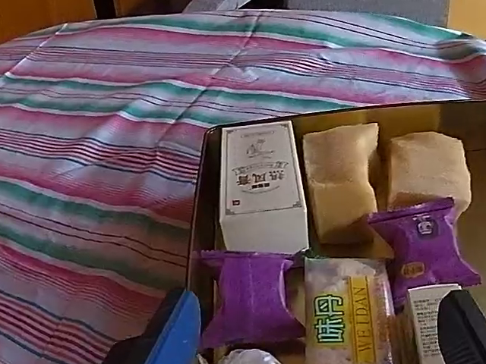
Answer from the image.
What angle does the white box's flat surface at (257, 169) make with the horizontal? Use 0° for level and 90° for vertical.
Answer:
2 degrees.
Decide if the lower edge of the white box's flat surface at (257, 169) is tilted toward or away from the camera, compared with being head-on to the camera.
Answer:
Toward.
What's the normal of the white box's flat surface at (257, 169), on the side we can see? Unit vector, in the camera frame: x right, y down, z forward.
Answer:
[-0.14, -0.76, -0.64]
